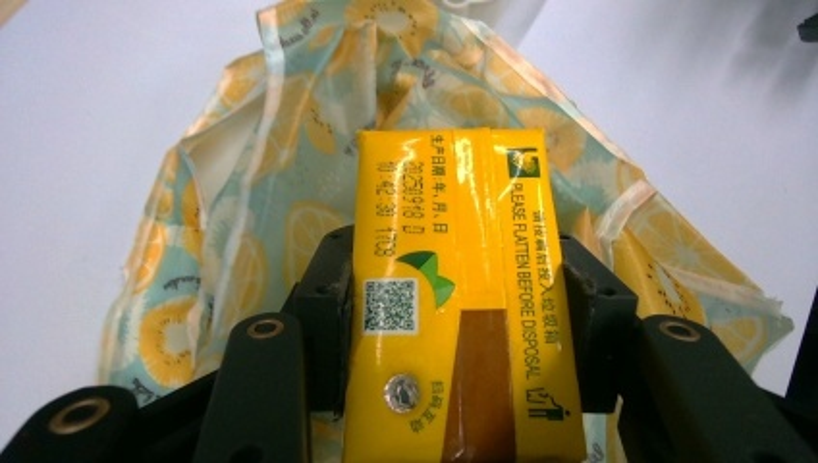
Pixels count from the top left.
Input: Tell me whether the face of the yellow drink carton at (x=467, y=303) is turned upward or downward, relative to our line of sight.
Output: Up
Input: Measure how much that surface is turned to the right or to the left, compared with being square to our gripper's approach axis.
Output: 0°
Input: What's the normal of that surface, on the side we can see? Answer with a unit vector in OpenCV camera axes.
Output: (0.00, -0.37, -0.93)
